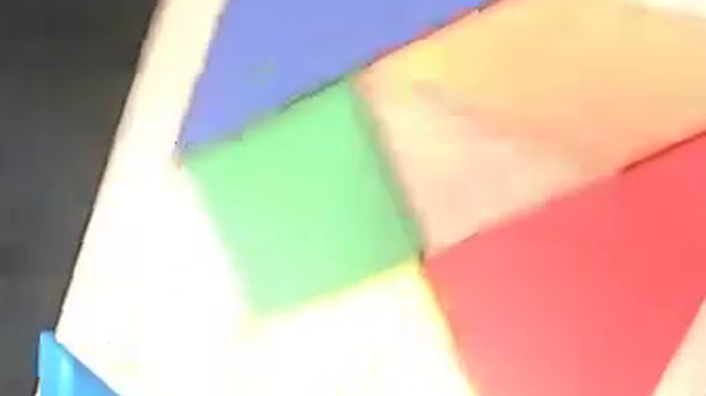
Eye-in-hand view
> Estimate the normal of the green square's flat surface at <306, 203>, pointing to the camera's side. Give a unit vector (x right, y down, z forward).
x=0.12, y=0.20, z=-0.97
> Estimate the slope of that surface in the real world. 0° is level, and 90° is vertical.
0°.
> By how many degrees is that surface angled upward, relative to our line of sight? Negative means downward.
-12
